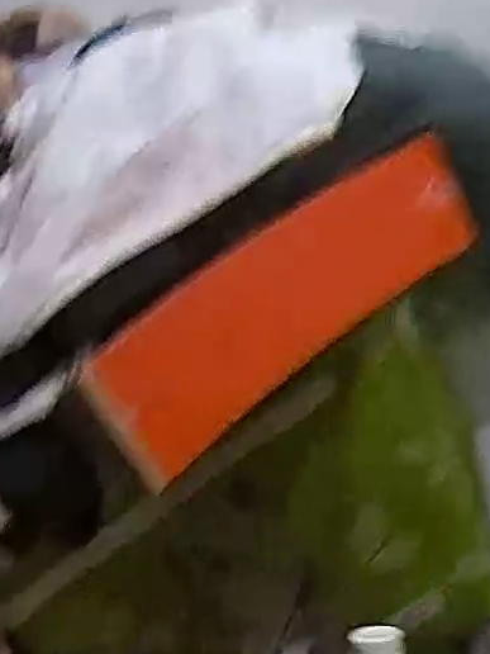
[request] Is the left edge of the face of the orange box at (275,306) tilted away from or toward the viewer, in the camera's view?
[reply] toward
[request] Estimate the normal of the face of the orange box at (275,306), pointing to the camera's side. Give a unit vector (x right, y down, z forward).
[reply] (0.35, -0.11, -0.93)
